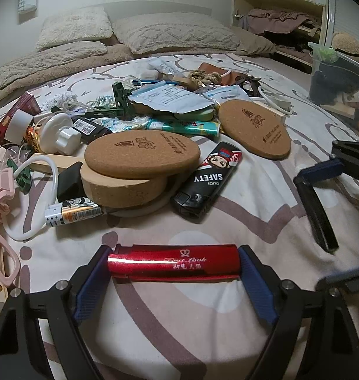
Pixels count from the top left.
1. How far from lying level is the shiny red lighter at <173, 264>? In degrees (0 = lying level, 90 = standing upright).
2°
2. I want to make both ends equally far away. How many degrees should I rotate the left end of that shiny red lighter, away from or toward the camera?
0°
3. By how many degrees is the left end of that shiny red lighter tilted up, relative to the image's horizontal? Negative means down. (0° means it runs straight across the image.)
1
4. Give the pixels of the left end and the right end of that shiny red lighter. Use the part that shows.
<107, 260> and <239, 262>
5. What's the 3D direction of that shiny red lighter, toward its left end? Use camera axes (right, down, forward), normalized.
x=-1.00, y=-0.01, z=-0.03
